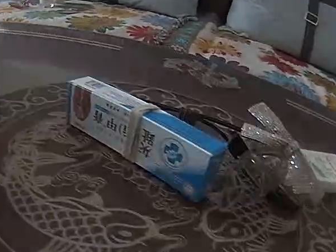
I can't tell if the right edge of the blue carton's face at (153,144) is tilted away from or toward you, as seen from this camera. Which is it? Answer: Toward me
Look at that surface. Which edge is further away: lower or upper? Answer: The lower edge
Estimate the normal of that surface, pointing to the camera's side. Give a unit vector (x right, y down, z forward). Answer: x=-0.60, y=0.24, z=-0.77
